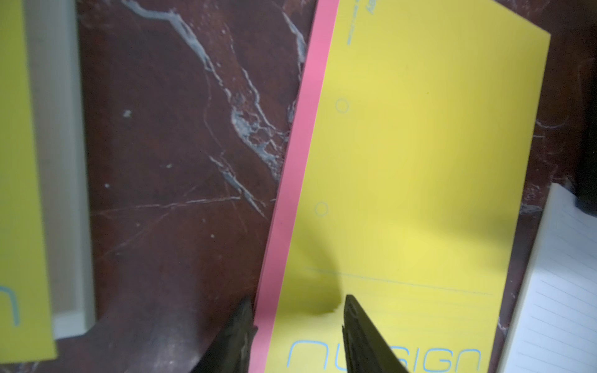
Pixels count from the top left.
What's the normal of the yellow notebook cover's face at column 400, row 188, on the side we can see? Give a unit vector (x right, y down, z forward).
[0.24, 0.05, -0.97]
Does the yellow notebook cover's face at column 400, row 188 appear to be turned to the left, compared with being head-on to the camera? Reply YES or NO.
NO
